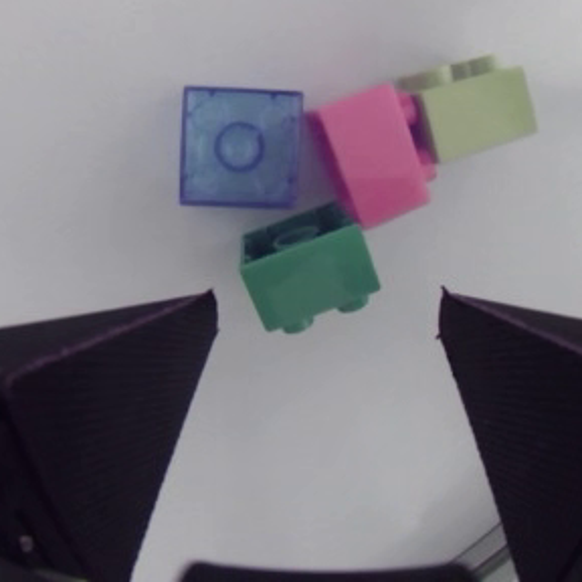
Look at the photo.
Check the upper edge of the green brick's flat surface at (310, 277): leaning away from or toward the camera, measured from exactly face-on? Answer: toward
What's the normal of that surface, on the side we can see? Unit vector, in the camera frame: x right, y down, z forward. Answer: (0.08, 0.37, -0.93)
